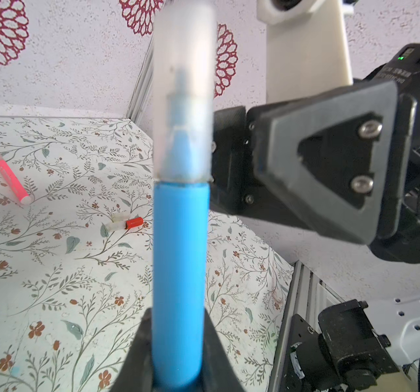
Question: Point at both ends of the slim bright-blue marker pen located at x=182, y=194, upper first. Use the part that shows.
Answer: x=179, y=0 and x=184, y=390

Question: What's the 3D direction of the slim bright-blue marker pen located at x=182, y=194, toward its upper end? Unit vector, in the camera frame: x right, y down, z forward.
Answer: (0.01, -0.99, -0.17)

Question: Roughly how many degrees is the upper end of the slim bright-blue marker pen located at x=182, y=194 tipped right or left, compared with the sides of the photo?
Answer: Left by 1°.

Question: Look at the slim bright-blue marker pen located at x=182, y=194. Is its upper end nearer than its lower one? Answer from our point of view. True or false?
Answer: True.

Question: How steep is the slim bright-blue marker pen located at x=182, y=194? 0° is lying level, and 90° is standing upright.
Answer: 52°.

